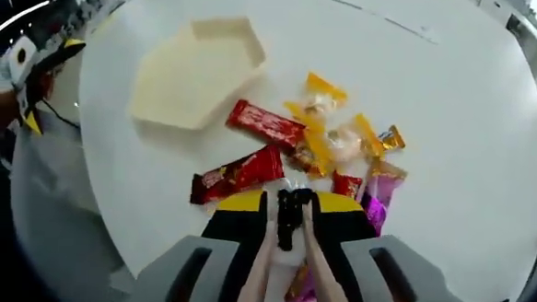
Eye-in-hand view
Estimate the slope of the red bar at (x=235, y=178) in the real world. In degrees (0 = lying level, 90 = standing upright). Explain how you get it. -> Ends: right (x=283, y=159); left (x=187, y=194)
Axis, left to right (right, down, forward): (0.92, -0.39, -0.07)
Up: (-0.16, -0.36, -0.92)
Result: 3°.
